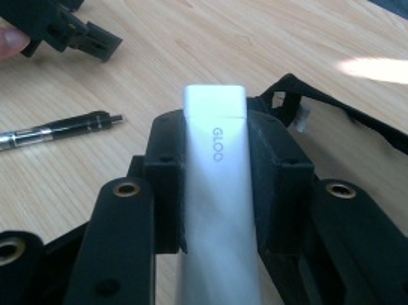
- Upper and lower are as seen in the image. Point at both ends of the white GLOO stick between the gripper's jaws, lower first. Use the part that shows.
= [222, 304] and [215, 84]
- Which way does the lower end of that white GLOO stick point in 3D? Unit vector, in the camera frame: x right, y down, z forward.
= [0.01, 0.96, -0.28]
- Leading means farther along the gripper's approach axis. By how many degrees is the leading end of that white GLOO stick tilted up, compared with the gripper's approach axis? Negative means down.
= 51
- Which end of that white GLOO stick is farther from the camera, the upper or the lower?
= the upper end
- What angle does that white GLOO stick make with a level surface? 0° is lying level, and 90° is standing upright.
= 18°
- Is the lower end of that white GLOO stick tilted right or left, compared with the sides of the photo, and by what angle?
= 2° right
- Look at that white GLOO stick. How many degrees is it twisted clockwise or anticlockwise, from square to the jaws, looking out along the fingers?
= 0°
